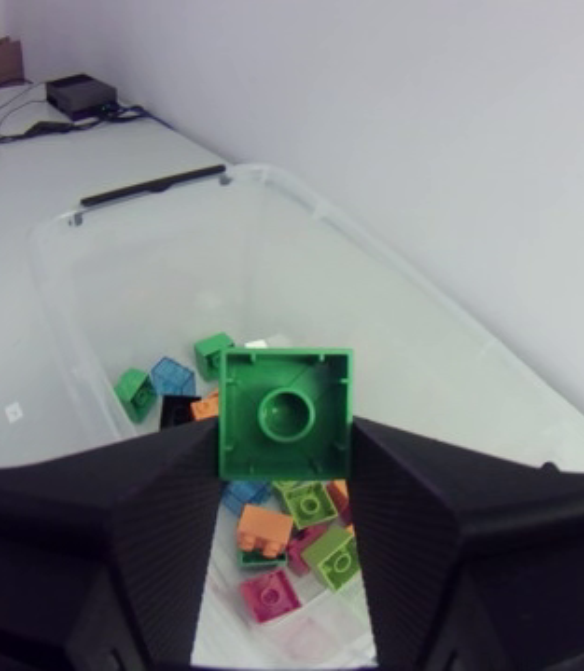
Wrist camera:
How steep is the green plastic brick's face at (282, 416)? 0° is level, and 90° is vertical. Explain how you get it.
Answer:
Normal (right, down, forward): [0.06, -0.24, -0.97]
Up: [0.14, -0.66, -0.73]
Result: 29 deg
